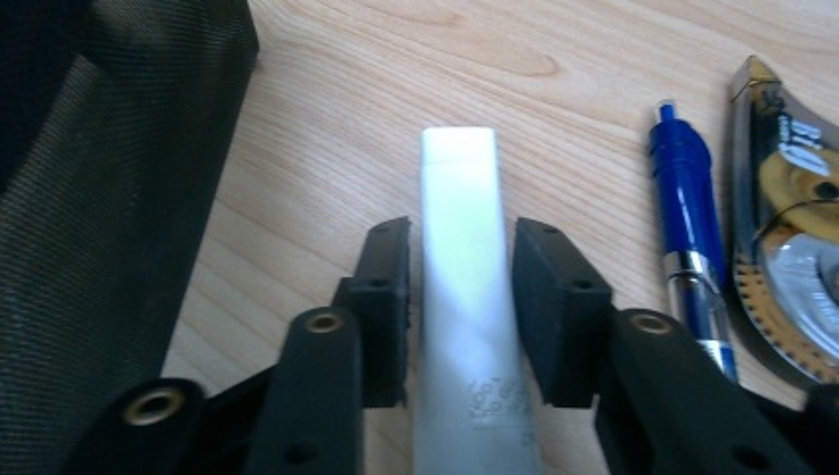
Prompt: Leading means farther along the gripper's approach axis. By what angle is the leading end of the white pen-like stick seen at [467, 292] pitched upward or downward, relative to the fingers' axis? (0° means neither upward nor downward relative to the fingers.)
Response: upward by 48°

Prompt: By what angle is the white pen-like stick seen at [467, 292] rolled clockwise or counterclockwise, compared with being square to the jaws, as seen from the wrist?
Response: 0°

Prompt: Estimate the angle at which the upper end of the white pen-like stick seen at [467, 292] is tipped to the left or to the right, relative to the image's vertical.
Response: to the left by 3°

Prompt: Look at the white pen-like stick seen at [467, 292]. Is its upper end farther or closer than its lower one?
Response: farther

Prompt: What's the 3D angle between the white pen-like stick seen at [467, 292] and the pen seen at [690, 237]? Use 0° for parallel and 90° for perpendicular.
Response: 8°

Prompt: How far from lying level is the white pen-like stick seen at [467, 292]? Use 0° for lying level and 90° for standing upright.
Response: 2°

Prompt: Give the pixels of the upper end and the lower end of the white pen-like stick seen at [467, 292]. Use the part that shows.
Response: [458, 127] and [475, 474]

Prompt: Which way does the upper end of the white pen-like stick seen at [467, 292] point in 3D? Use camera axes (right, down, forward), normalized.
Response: x=0.00, y=-0.91, z=0.41

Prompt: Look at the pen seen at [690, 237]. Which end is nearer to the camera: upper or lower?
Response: the lower end

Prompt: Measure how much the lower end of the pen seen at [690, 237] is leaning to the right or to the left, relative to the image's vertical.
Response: to the right by 8°

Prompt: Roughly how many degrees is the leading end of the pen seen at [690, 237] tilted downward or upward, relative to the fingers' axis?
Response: upward by 48°

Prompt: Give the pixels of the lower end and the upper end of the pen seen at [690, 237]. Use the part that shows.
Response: [709, 380] and [670, 100]

